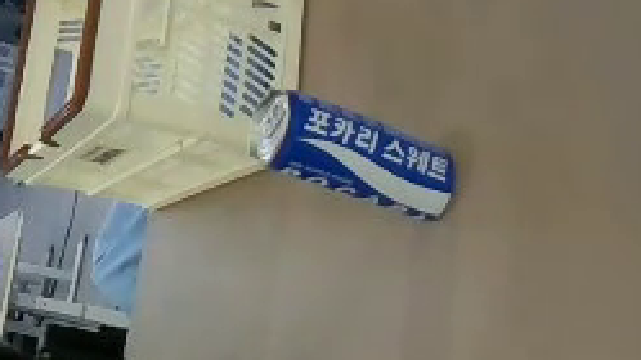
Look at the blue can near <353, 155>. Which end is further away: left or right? The right end.
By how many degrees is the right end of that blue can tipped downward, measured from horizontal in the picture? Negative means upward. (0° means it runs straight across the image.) 19
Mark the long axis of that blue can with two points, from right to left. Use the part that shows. <452, 191> and <253, 121>
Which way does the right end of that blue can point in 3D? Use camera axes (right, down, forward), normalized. x=0.87, y=0.27, z=0.41
